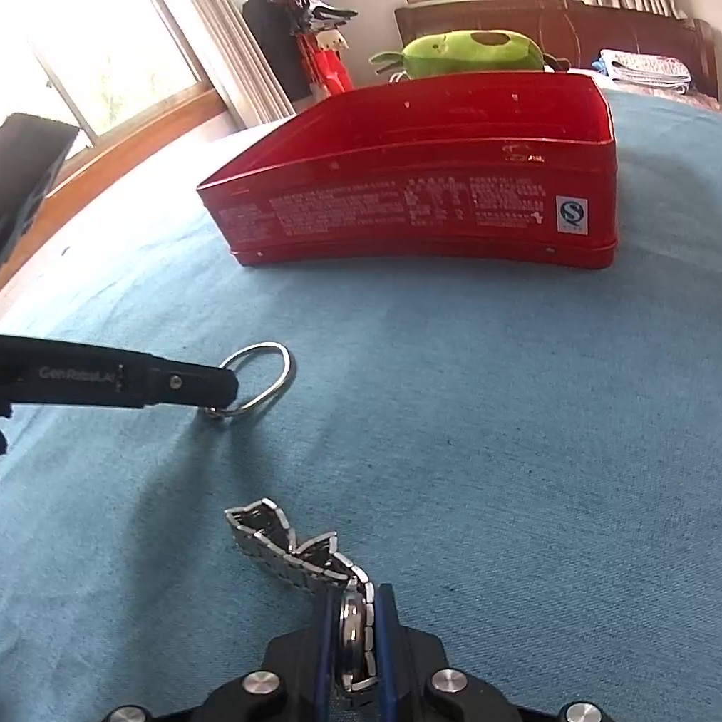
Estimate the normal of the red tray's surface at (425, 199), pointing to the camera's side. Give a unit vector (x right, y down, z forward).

[-0.38, 0.70, -0.60]

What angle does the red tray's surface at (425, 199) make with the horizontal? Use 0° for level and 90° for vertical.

88°

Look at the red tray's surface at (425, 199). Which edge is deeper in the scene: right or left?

left

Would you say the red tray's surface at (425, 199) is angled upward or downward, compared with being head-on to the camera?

down

